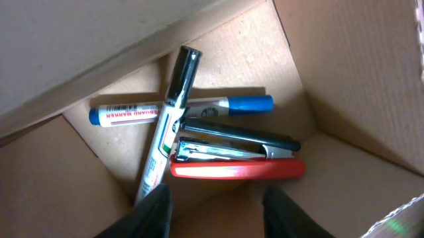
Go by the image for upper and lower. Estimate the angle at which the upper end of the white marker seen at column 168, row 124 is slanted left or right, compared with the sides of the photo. 17° right
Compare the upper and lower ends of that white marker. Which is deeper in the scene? Lower
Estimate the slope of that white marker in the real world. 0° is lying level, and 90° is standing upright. 4°
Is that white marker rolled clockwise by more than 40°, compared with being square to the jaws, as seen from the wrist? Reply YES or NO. NO
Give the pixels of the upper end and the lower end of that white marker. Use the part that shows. column 192, row 48 and column 143, row 204
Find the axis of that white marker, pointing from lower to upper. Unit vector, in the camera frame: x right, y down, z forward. x=0.33, y=-0.91, z=-0.24
